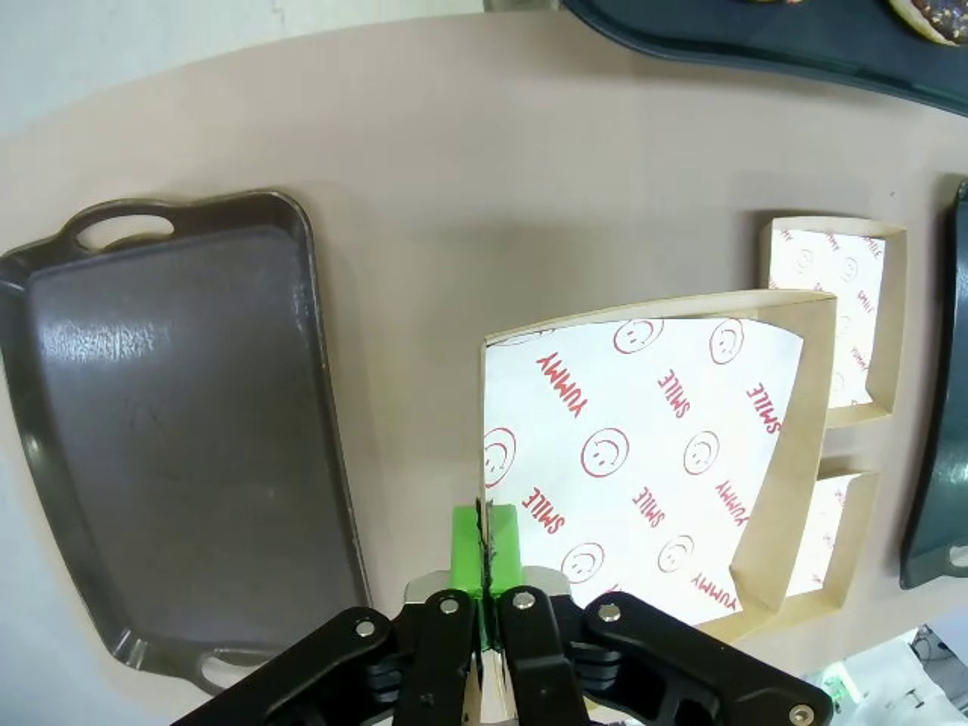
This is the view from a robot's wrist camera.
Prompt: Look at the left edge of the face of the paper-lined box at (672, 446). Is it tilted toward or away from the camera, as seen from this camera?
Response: toward

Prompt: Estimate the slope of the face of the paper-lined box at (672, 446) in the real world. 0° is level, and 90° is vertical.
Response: 11 degrees

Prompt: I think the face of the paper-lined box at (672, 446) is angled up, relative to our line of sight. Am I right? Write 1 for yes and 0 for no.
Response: 0

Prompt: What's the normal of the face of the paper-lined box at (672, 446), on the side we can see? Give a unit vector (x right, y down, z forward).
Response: [0.21, 0.30, -0.93]

